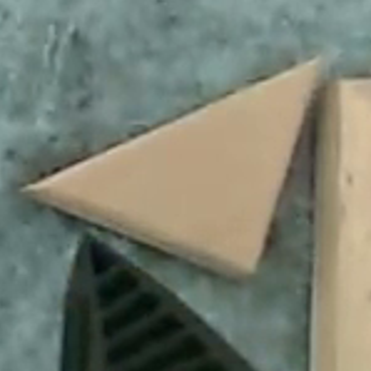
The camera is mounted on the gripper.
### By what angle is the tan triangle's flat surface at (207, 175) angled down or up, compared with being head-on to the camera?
Up by 8°

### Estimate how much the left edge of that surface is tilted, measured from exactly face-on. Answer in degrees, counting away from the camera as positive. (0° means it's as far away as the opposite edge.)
-21

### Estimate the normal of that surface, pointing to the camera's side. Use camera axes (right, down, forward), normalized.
x=0.33, y=-0.12, z=-0.94

